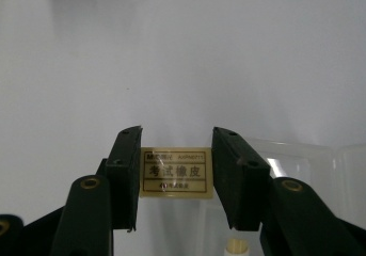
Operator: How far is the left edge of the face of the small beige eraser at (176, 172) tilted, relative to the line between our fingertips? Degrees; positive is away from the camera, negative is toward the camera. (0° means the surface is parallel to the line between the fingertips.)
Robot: 6
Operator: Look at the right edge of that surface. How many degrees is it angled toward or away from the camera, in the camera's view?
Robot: 0°
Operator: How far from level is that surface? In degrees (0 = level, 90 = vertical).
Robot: 4°
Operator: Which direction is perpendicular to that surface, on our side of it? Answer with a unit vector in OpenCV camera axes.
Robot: [0.02, -0.32, -0.95]
